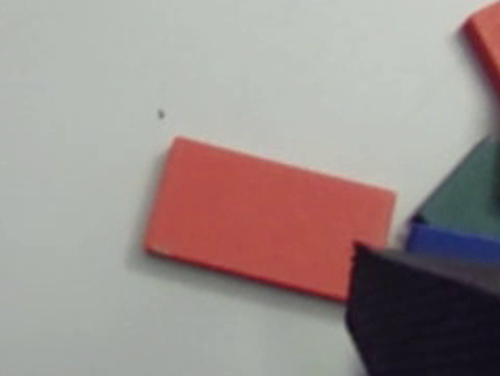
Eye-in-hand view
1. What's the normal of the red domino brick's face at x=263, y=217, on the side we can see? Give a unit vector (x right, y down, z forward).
[0.10, -0.17, -0.98]
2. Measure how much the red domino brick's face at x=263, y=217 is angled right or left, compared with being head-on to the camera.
right by 7°
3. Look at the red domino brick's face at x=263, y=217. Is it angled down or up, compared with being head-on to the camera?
up
